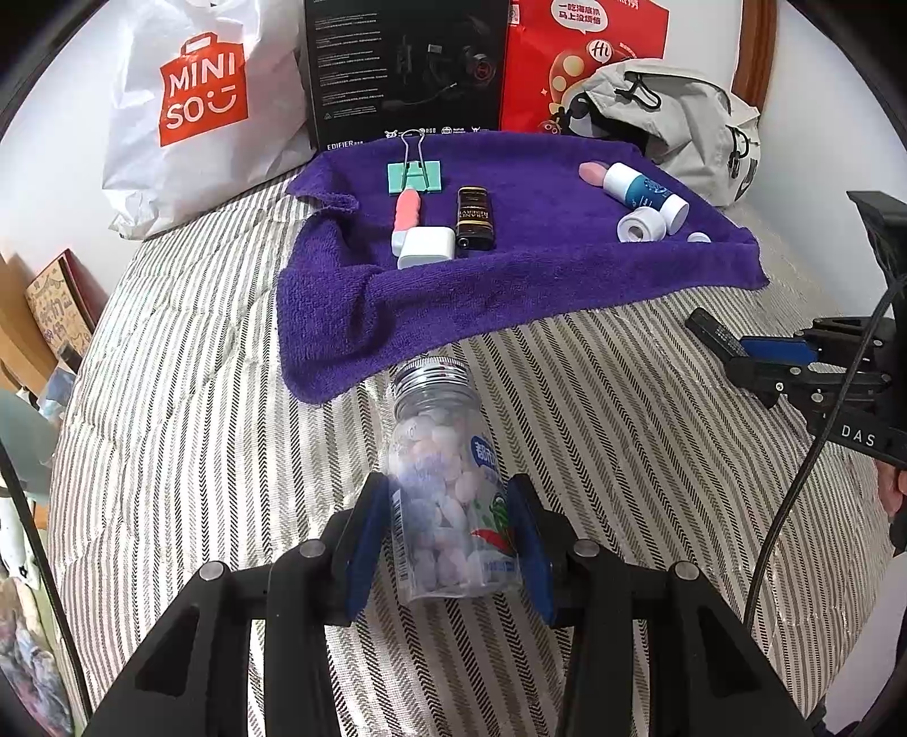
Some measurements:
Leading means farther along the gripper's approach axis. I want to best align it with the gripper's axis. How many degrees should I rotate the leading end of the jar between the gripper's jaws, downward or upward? turn it downward by 36°
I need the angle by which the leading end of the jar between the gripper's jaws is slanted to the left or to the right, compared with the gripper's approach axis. to the left by 7°
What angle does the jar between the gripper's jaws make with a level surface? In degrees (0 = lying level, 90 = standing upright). 7°
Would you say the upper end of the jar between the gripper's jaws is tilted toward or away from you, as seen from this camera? away from me
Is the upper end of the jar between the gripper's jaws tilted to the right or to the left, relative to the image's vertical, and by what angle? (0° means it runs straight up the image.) to the left by 7°
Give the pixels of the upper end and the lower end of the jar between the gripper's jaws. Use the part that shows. (431, 356) and (460, 598)
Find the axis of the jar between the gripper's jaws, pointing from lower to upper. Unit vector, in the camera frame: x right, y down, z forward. (-0.12, -0.73, 0.68)
